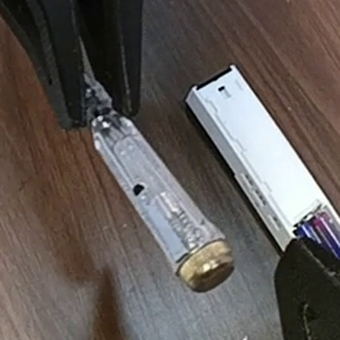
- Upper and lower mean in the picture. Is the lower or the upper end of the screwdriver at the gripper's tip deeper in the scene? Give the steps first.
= Ends: upper <78, 80>; lower <217, 285>
Axis, lower to upper (right, down, forward): x=-0.51, y=-0.69, z=0.51
Result: upper
